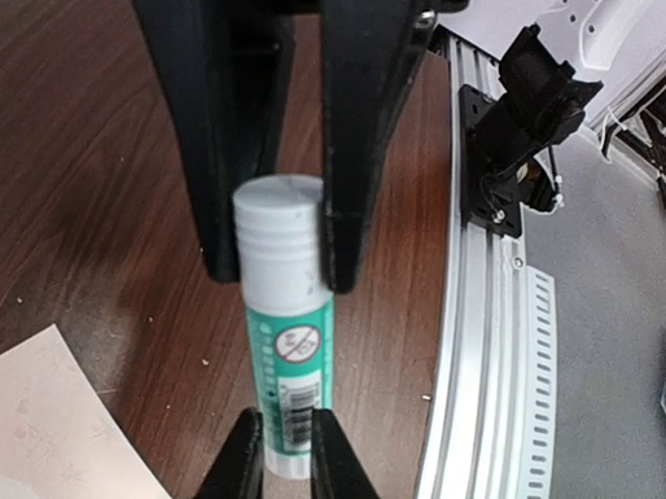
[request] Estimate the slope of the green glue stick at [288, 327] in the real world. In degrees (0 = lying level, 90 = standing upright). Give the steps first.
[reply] Ends: lower [293, 479]; upper [282, 175]
Axis, upper to lower (right, down, forward): x=-0.01, y=0.88, z=0.47
Up: x=0.38, y=-0.43, z=-0.82
Result: 50 degrees
